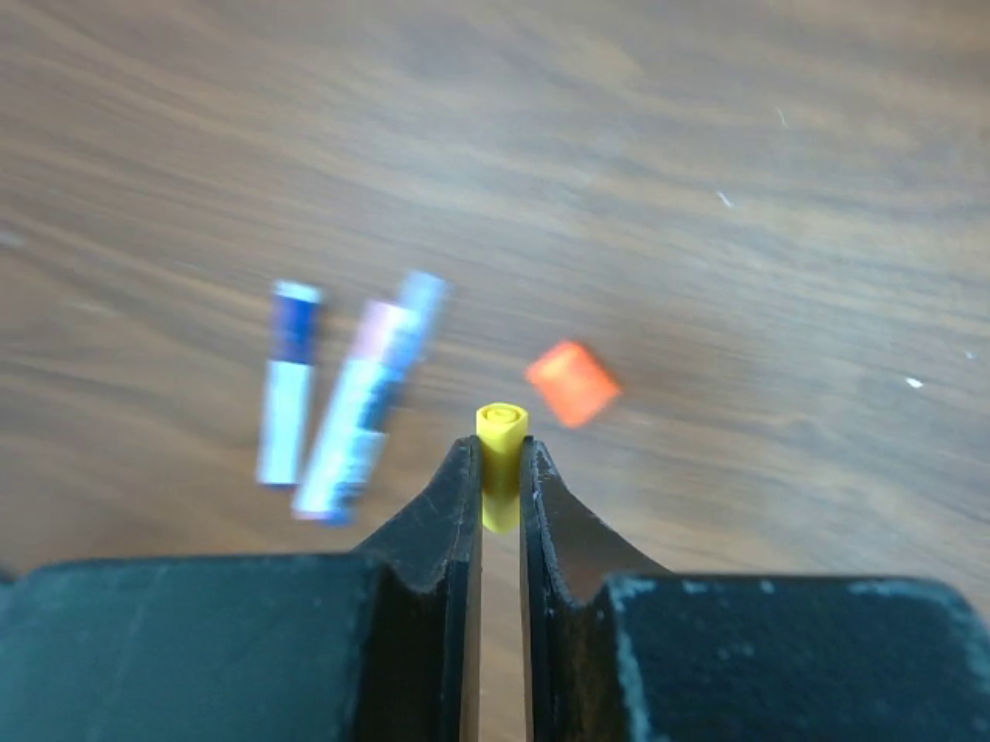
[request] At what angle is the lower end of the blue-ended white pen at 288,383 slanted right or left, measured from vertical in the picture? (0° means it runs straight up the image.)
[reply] 6° left.
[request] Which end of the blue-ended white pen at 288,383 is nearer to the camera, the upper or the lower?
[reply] Upper.
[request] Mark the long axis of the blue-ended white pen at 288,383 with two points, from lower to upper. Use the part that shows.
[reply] 277,485 and 299,283
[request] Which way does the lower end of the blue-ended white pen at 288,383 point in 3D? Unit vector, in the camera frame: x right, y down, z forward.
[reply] x=-0.17, y=0.97, z=0.16
